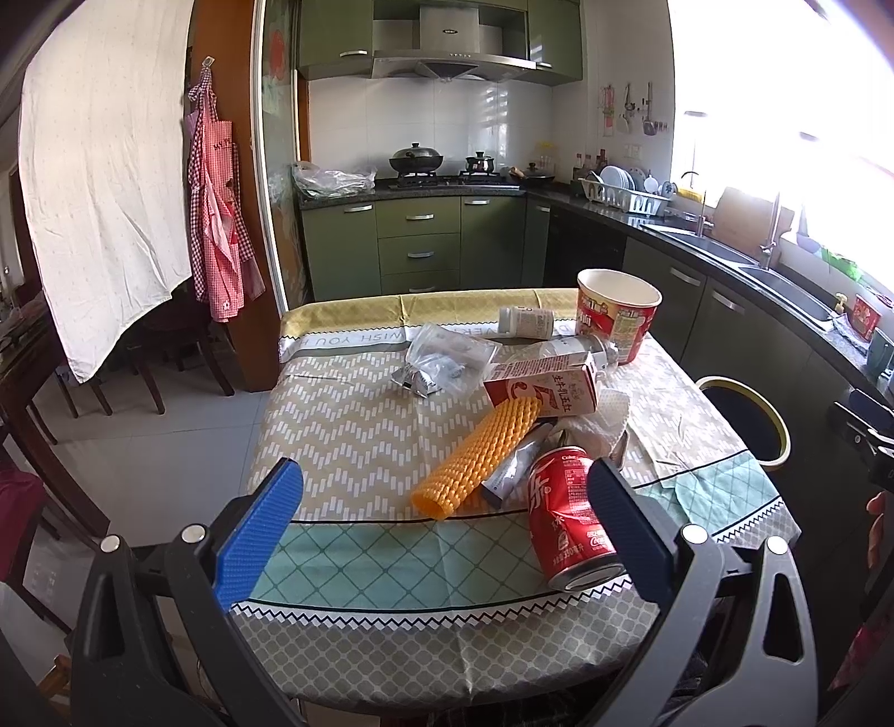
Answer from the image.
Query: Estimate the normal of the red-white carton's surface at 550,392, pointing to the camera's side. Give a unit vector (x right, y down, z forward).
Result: x=-0.48, y=0.50, z=-0.72
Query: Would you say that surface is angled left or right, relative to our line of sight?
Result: Left.
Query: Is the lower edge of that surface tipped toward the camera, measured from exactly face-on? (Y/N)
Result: N
